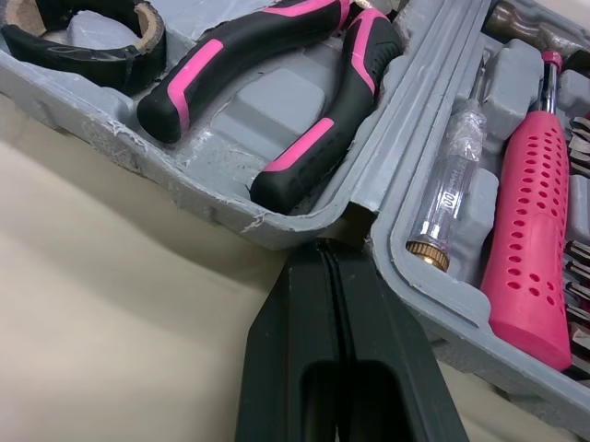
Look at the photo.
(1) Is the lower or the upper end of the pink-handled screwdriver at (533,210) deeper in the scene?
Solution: Upper
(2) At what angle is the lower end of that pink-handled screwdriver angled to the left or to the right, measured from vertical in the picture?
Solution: Left by 6°
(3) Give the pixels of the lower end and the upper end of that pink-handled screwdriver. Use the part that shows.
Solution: (518,361) and (548,51)
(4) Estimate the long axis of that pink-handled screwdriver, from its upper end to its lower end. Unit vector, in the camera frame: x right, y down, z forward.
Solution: (-0.44, 0.71, -0.55)
